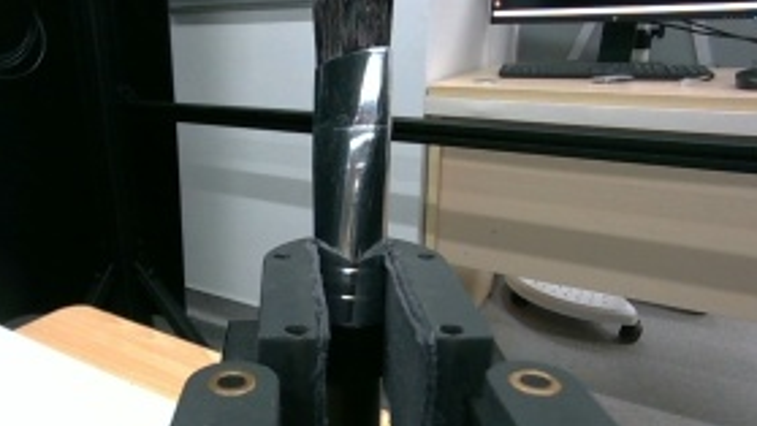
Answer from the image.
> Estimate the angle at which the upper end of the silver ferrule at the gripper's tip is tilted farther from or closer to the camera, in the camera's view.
4 degrees closer
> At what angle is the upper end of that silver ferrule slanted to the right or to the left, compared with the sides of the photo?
1 degree right
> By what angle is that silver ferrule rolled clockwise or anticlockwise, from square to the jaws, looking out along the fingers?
0 degrees
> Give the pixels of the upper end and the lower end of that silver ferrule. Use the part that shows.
355,50 and 348,324
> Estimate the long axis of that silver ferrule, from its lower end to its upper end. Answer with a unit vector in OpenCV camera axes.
[0.03, -0.99, -0.10]
